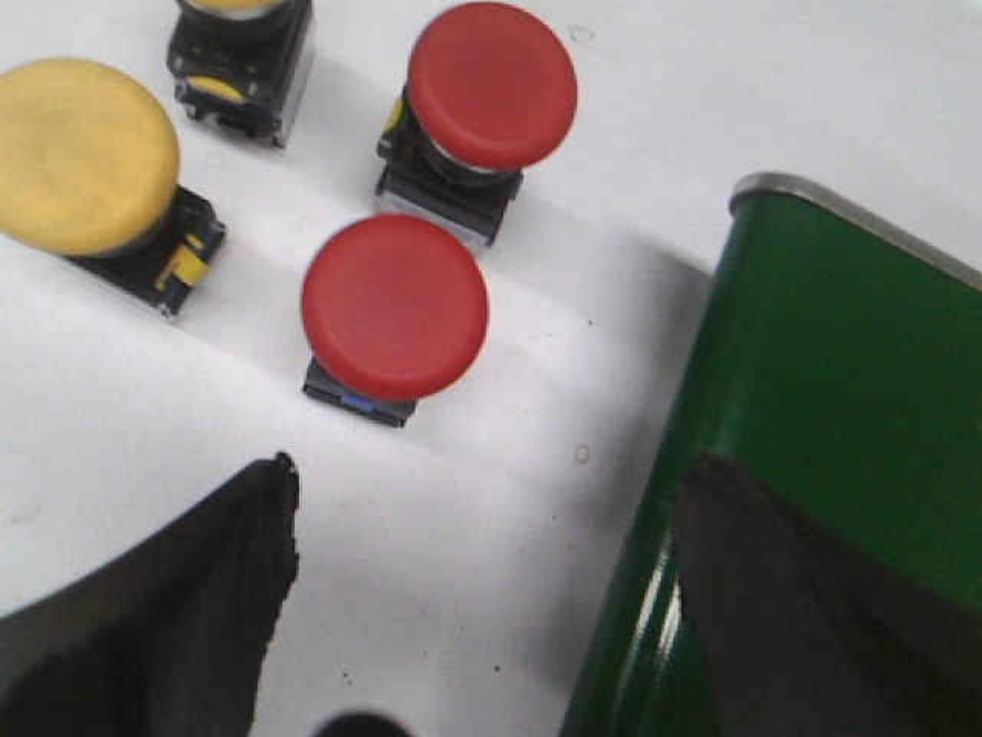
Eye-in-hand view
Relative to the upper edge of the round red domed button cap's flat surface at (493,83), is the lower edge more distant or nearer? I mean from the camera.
Nearer
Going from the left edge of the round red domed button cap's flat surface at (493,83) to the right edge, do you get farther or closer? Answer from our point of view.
Farther
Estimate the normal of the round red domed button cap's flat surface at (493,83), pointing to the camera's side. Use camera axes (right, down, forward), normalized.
[0.21, -0.14, -0.97]
